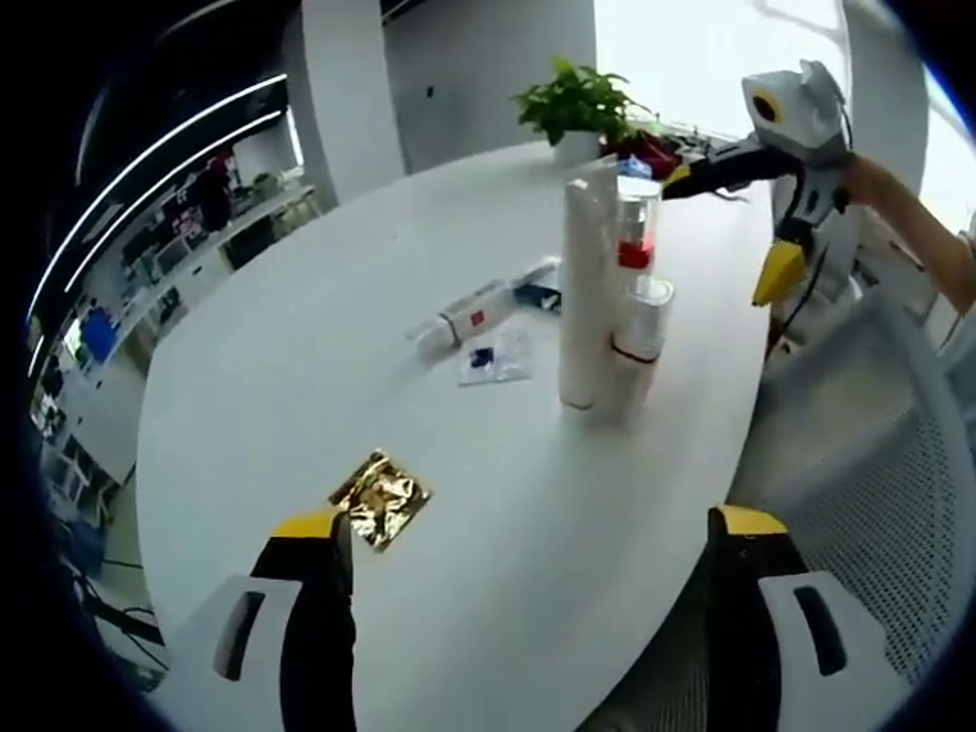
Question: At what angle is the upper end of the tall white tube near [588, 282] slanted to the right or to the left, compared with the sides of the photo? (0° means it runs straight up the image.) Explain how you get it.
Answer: Ends: upper [589, 157]; lower [579, 409]
Result: 2° to the right

